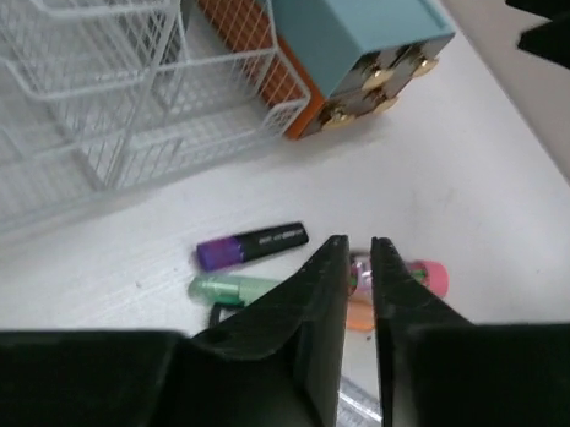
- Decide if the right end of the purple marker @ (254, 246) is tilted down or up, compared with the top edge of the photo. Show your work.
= Ends: right (307, 233); left (197, 260)
Result: Up.
